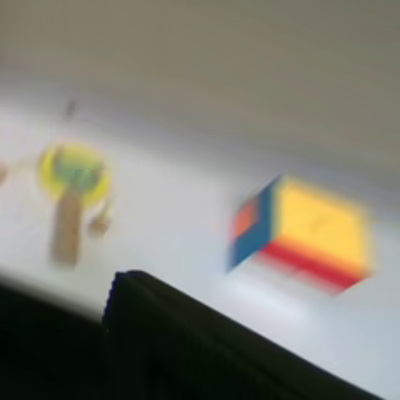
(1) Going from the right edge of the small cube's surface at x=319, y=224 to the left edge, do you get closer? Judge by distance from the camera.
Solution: yes
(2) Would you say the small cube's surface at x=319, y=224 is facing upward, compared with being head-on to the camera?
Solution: yes
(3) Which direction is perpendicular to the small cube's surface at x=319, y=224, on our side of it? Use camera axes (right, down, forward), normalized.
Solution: (0.48, -0.48, -0.73)
